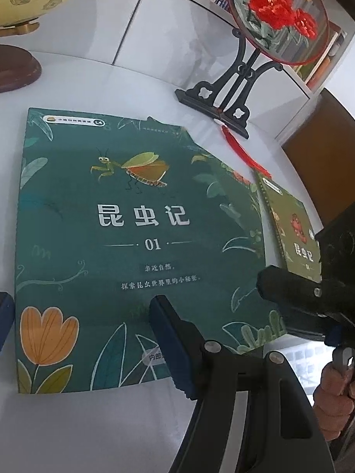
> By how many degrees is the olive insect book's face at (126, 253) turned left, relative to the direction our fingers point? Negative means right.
-9
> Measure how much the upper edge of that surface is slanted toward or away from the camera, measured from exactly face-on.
26 degrees away.
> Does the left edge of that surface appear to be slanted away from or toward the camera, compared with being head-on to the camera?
Toward.
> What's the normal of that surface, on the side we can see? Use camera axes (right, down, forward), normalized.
x=0.46, y=-0.48, z=-0.75
